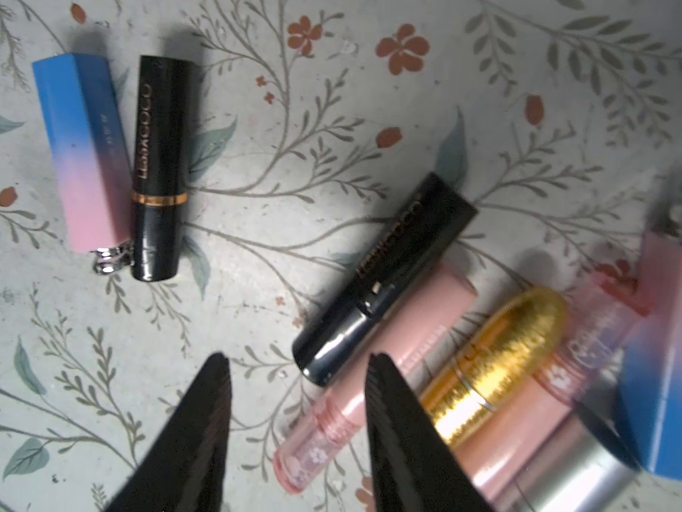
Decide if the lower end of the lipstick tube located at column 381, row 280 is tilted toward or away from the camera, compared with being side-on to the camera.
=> away from the camera
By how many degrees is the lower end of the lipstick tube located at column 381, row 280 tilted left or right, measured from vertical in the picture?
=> 39 degrees left
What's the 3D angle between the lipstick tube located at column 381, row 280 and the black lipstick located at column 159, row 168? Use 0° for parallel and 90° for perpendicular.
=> 31 degrees
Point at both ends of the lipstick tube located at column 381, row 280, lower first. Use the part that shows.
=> column 303, row 375 and column 454, row 190
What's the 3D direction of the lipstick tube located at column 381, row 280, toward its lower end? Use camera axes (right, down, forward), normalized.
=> x=-0.62, y=0.72, z=0.31
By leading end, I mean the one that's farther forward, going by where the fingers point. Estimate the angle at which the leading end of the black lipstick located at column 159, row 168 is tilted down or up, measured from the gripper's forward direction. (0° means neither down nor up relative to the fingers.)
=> 72 degrees up
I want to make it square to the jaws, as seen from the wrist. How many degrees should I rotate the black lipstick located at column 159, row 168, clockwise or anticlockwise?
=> turn it 6 degrees anticlockwise
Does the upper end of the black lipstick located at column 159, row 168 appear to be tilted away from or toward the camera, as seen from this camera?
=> toward the camera
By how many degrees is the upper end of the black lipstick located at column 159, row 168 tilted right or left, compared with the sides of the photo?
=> 3 degrees right
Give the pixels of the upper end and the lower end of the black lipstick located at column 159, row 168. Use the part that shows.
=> column 165, row 57 and column 153, row 281
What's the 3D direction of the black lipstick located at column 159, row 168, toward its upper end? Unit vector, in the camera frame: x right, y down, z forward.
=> x=0.13, y=-0.92, z=-0.36
